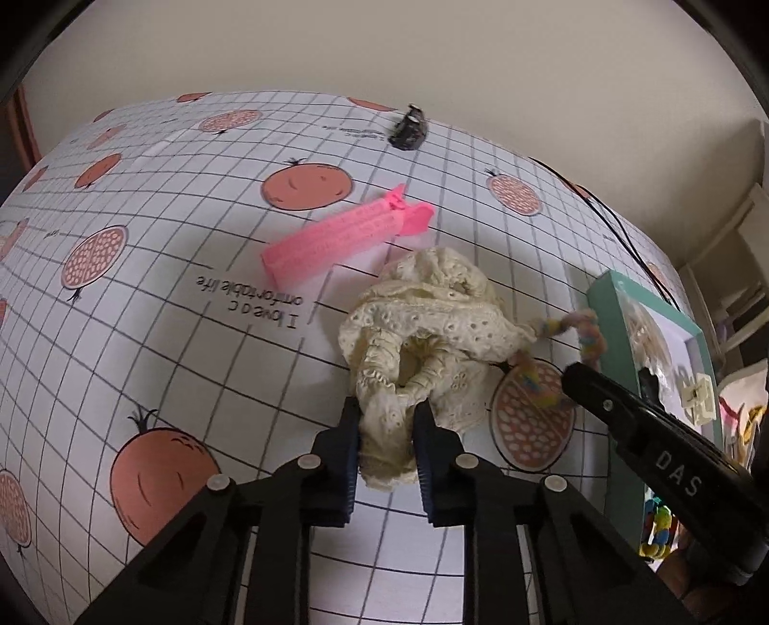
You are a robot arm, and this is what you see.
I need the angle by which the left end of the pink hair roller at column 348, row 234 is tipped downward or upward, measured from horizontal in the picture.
25° downward
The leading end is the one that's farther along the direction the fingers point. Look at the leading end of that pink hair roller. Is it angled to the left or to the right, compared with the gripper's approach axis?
To the right
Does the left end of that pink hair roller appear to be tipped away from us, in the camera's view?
Nope
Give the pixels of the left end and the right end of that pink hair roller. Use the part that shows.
column 268, row 275 and column 430, row 199
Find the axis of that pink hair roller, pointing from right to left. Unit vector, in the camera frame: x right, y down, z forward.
[-0.77, 0.49, -0.41]
